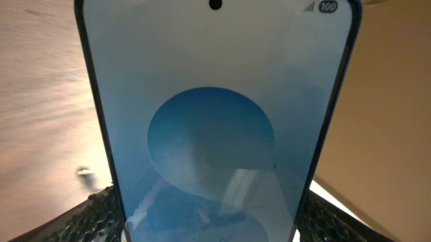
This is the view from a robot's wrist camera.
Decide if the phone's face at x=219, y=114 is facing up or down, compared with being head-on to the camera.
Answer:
down
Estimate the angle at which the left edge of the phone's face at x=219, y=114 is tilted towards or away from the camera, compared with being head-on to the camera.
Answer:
towards the camera by 1 degree
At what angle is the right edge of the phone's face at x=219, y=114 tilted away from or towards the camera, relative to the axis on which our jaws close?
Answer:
0 degrees
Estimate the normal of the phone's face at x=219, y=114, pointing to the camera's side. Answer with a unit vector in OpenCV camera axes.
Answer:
(0.00, 0.39, -0.92)
